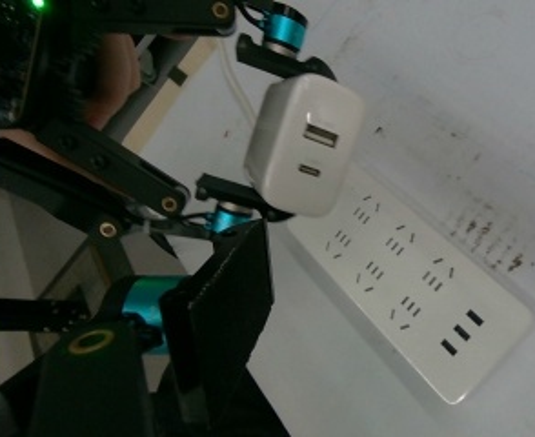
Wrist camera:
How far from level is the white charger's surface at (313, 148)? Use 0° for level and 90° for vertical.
53 degrees.
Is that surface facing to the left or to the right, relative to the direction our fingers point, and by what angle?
Right by 16 degrees.
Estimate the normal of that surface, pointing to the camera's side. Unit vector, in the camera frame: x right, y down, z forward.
(0.03, 0.28, -0.96)
